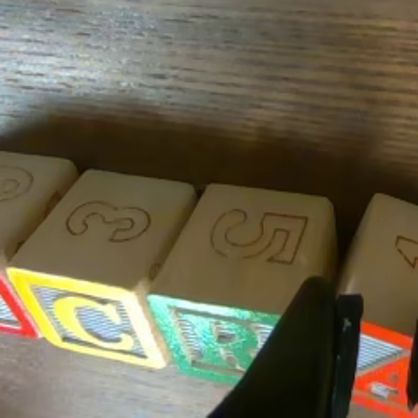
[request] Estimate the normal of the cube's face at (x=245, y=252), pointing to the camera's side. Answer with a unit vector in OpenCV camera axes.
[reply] x=-0.24, y=-0.63, z=-0.74
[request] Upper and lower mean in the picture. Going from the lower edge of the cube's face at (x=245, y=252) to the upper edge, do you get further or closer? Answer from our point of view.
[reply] further
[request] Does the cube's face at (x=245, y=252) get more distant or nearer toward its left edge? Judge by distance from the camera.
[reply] more distant
